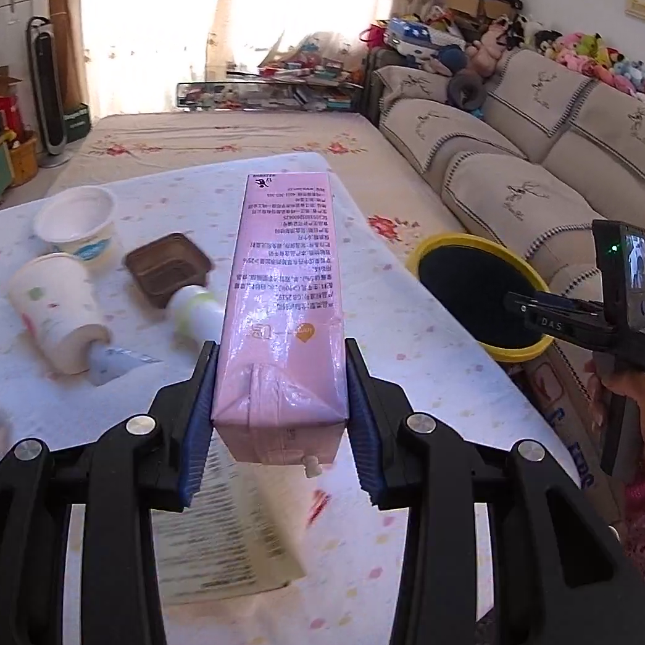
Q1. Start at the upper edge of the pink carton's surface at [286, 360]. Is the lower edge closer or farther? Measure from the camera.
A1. closer

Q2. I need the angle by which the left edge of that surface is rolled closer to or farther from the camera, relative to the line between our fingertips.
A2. 3° farther from the camera

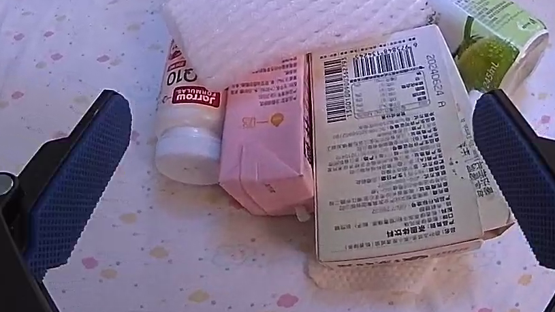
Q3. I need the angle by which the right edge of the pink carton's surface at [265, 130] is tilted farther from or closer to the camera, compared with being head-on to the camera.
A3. 20° closer to the camera

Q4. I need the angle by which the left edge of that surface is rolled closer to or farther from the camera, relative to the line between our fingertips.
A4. 15° farther from the camera

